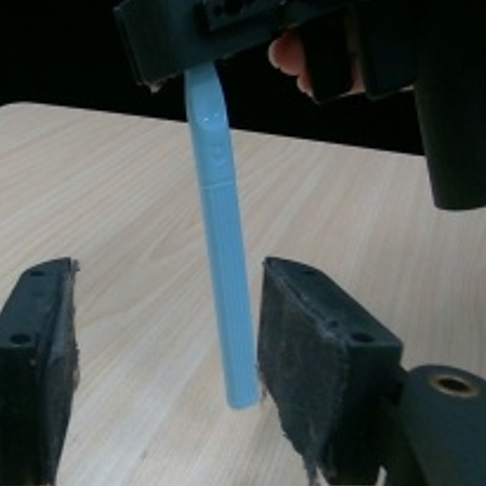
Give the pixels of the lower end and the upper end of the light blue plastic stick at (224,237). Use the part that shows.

(244,407) and (203,65)

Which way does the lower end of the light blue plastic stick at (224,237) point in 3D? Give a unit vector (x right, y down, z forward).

[0.11, 0.97, 0.22]

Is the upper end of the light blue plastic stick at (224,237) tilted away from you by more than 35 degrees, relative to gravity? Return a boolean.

False

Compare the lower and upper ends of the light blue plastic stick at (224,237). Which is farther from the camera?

Lower.

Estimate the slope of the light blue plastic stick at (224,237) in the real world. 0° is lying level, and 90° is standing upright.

70 degrees.

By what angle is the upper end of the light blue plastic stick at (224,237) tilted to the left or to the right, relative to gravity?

11 degrees left.

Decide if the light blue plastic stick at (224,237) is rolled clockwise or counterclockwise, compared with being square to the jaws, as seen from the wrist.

CCW.

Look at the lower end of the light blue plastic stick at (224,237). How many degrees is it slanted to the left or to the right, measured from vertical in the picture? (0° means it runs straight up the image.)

7 degrees right.

